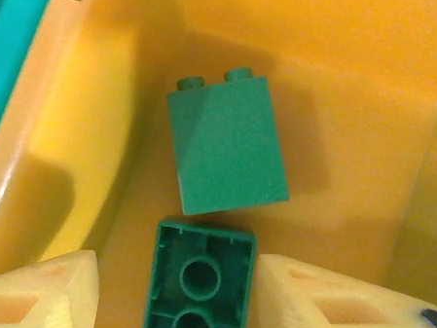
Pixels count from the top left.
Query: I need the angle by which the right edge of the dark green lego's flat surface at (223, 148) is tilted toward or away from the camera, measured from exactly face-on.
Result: toward the camera by 2°
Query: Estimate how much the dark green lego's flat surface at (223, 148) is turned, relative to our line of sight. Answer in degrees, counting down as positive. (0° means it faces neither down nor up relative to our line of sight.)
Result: -5
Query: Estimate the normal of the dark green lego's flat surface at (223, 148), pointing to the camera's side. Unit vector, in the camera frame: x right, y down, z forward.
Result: [-0.05, -0.04, -1.00]
